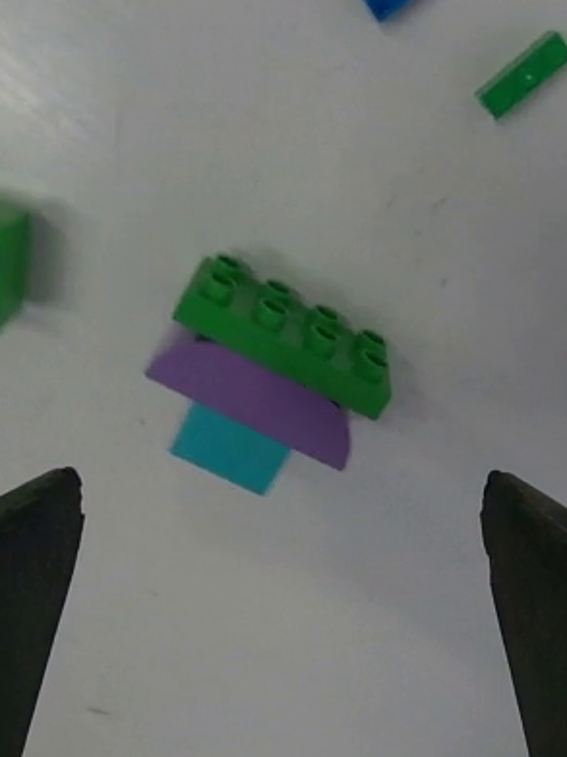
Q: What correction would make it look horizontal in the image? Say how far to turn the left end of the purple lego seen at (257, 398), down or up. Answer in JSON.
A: {"turn": "down", "degrees": 27}
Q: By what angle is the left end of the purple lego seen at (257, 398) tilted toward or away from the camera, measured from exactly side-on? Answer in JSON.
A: {"direction": "toward", "degrees": 8}
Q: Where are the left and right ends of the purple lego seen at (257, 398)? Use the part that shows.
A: (158, 348) and (354, 447)
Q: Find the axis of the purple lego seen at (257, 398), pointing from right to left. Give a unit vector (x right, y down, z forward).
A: (-0.88, -0.45, -0.15)
